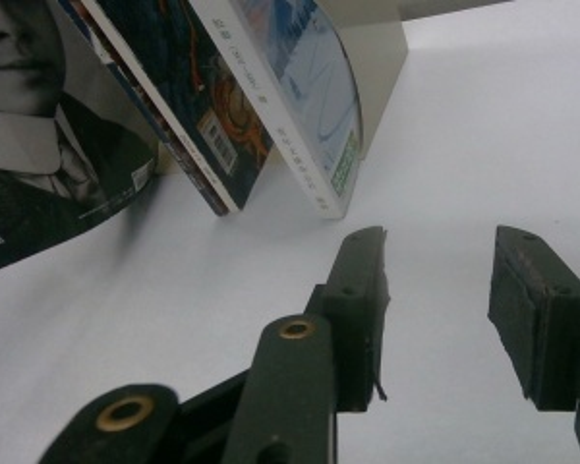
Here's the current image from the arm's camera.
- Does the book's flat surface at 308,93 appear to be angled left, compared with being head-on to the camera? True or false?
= false
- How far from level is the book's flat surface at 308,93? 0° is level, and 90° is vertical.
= 89°
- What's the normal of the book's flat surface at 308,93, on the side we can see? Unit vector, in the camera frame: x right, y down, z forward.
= (0.84, 0.04, -0.55)
